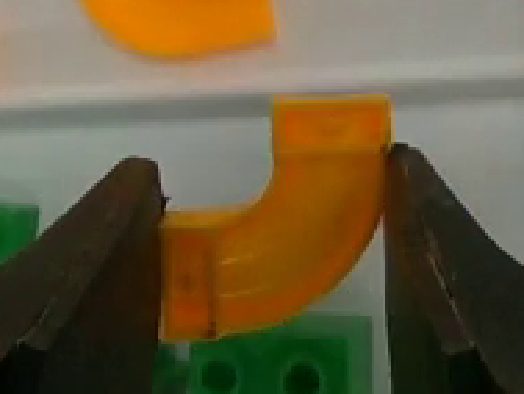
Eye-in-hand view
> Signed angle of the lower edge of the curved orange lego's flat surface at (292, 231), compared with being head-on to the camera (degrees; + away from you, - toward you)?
10
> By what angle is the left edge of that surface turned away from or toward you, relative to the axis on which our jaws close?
toward me by 2°
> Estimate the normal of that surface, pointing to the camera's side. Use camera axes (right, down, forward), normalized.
[-0.02, 0.14, -0.99]
